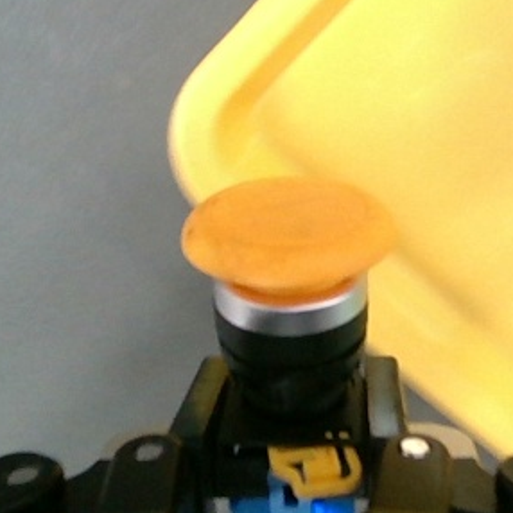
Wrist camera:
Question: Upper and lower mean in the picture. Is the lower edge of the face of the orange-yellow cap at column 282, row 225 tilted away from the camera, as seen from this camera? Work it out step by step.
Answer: Normal (right, down, forward): x=-0.02, y=-0.86, z=-0.51
Result: No.

